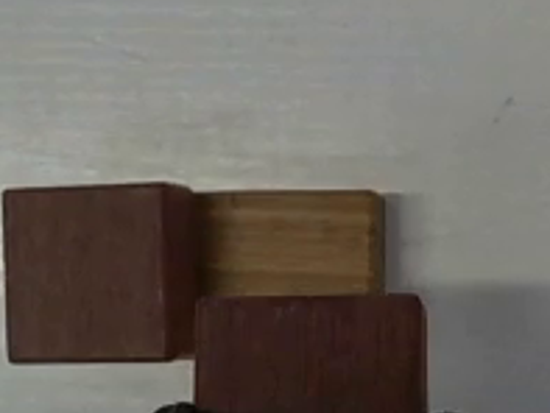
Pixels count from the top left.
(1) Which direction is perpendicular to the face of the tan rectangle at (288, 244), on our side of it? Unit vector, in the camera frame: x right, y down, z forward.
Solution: (-0.21, -0.07, -0.98)
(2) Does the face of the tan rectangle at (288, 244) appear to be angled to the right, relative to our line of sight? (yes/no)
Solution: no
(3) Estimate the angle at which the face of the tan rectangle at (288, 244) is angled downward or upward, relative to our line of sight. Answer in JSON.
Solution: {"direction": "up", "degrees": 2}
